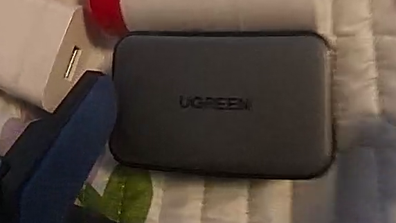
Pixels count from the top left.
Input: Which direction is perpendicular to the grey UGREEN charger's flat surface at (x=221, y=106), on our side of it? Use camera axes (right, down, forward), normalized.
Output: x=-0.29, y=0.00, z=-0.96
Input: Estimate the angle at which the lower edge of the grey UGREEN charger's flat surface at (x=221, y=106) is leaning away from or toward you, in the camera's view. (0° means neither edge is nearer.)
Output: 0 degrees
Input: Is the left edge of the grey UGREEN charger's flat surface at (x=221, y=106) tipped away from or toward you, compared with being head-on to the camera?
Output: away from me
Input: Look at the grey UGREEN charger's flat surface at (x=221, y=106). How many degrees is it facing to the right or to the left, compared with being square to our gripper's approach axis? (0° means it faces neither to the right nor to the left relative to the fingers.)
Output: 7 degrees to the left
